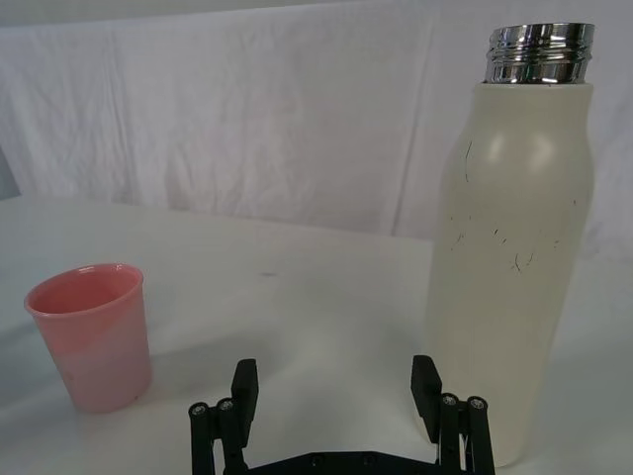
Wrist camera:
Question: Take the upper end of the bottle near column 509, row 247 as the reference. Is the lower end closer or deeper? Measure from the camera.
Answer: Deeper.

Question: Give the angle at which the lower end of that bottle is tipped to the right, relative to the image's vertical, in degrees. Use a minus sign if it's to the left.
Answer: -7

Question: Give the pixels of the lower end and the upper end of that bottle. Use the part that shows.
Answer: column 480, row 459 and column 537, row 23

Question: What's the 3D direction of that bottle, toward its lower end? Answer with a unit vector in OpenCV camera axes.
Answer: x=0.04, y=0.95, z=0.32

